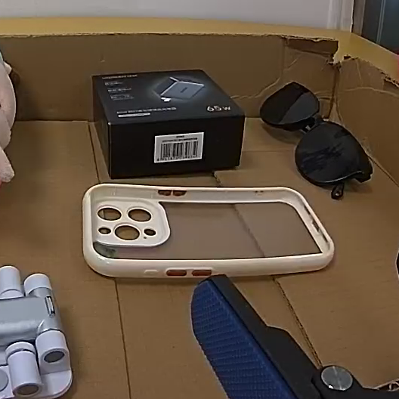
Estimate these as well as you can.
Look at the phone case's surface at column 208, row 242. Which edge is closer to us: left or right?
left

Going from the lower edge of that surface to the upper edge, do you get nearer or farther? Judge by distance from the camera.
farther

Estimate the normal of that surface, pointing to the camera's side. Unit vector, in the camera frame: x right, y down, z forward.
x=0.19, y=-0.81, z=-0.55

